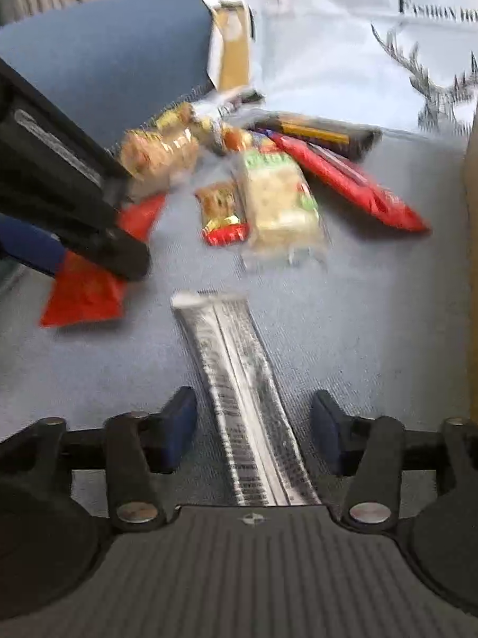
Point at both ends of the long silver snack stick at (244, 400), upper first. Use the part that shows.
(206, 281) and (284, 517)
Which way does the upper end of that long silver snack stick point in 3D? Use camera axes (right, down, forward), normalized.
[-0.23, -0.61, 0.76]
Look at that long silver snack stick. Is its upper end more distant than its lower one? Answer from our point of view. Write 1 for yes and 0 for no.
1
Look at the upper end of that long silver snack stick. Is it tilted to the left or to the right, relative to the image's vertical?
to the left
